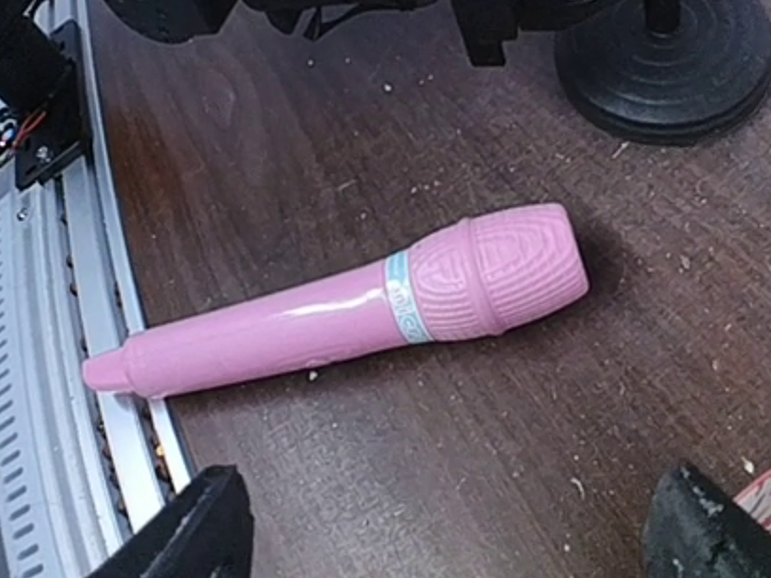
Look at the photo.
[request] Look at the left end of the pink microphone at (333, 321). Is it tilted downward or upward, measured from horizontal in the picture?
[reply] Downward.
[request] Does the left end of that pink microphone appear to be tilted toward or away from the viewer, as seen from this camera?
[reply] Away from the viewer.
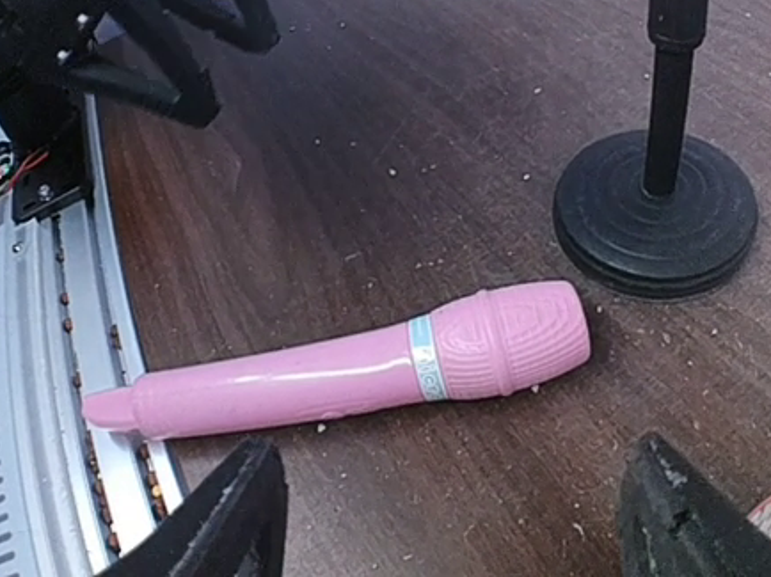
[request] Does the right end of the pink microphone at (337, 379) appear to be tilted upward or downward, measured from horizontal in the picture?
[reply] Upward.
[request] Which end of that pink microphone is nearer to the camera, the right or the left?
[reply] The right end.
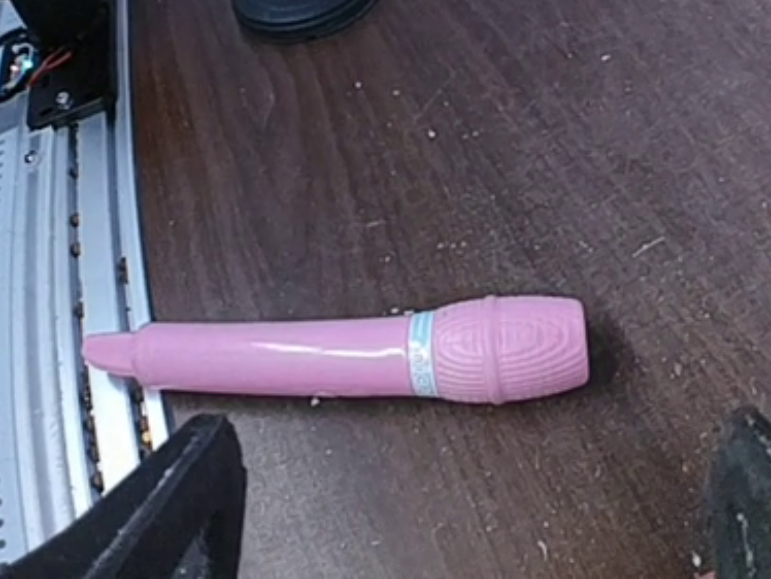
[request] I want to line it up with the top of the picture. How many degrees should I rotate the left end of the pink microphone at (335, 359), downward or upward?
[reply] Turn it upward by 1°.
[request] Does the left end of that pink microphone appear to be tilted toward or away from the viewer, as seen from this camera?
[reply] Away from the viewer.
